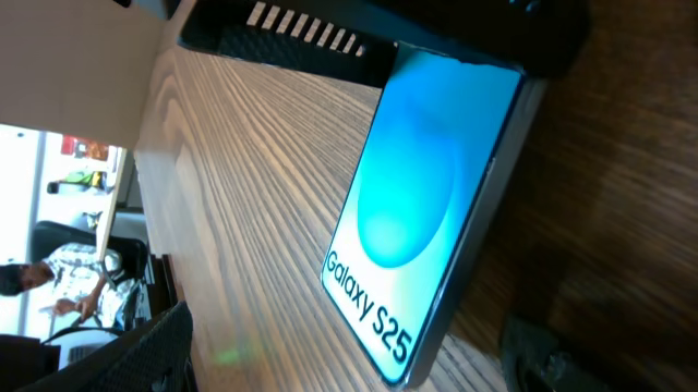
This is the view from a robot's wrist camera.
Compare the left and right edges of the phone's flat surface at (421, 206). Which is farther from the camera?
the left edge

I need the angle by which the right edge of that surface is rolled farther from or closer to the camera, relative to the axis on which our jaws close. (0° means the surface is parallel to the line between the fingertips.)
closer to the camera by 53°

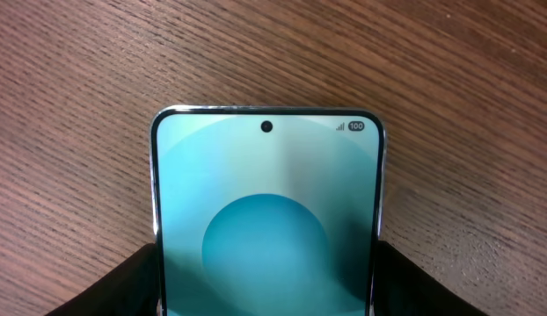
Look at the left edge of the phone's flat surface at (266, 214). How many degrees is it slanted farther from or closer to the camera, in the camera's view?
0°

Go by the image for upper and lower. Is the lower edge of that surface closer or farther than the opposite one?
farther

